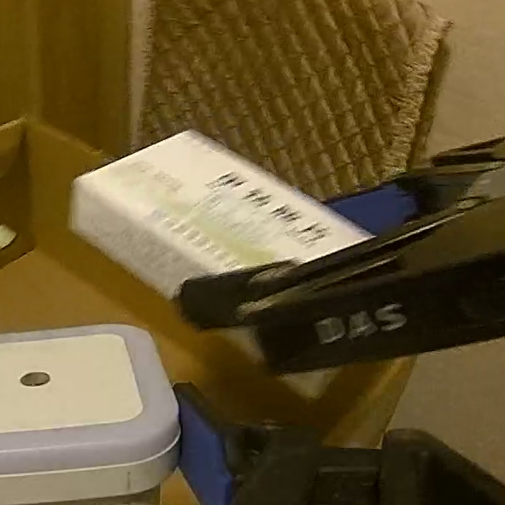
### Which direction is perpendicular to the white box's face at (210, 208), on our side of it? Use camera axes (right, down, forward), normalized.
x=0.24, y=-0.75, z=-0.62

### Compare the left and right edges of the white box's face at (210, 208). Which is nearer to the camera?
Left

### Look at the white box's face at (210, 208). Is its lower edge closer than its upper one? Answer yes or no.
Yes

